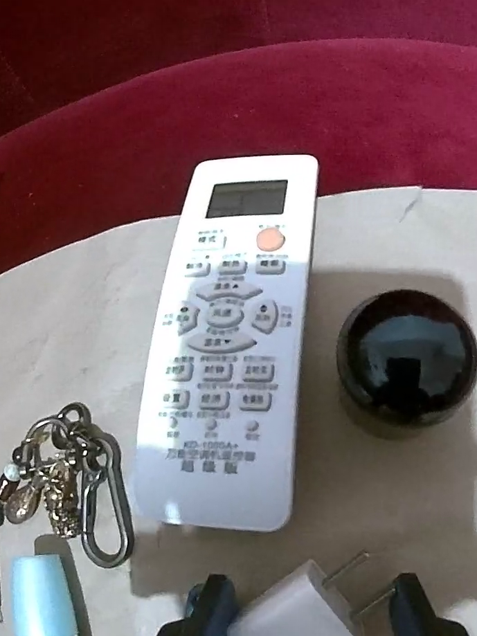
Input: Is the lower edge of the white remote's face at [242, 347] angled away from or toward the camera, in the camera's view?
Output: Toward.
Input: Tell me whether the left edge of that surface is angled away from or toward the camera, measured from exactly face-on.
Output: Away.
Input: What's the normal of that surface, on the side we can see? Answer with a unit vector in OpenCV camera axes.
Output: x=-0.22, y=-0.45, z=-0.87
